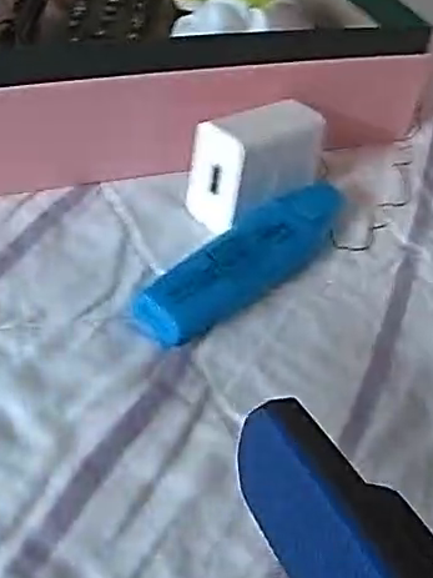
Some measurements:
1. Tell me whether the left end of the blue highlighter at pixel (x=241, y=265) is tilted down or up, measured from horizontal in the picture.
down
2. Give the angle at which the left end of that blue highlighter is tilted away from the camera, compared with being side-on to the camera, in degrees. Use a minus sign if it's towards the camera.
-43
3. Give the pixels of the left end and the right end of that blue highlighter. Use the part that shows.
(x=140, y=334) and (x=339, y=191)
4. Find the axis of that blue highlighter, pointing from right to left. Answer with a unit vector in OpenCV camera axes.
[-0.64, 0.44, -0.63]
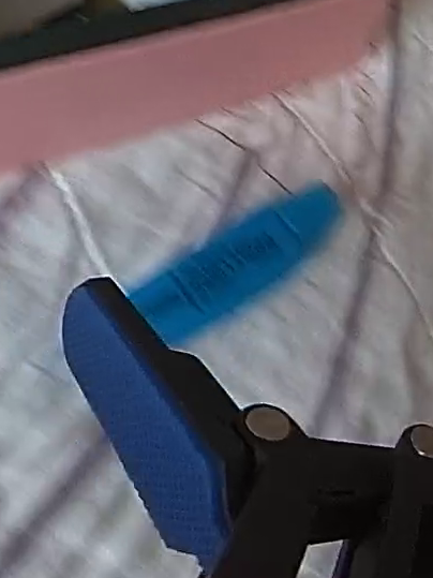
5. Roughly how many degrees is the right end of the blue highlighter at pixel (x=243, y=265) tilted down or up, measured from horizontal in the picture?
34 degrees up
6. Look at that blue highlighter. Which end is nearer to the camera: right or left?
left
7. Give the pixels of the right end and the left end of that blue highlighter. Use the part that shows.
(x=337, y=195) and (x=143, y=327)
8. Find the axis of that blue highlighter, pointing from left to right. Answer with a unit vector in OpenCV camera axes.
[0.74, -0.44, 0.51]
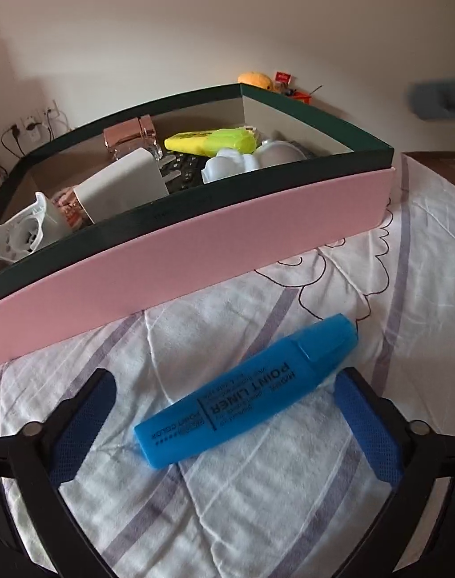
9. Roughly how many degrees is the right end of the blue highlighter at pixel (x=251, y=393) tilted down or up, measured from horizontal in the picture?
31 degrees up
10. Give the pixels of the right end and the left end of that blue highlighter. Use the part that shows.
(x=353, y=323) and (x=142, y=450)
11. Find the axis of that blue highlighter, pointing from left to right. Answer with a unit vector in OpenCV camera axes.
[0.86, -0.47, 0.20]
